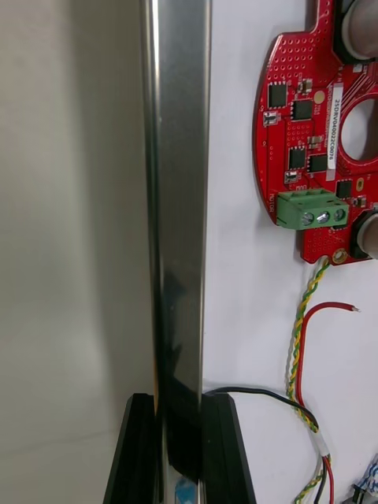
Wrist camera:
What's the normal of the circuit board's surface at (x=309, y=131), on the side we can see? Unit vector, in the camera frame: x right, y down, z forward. x=0.31, y=0.35, z=-0.88
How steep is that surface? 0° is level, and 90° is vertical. 1 degree
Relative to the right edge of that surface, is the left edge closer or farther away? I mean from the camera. Closer
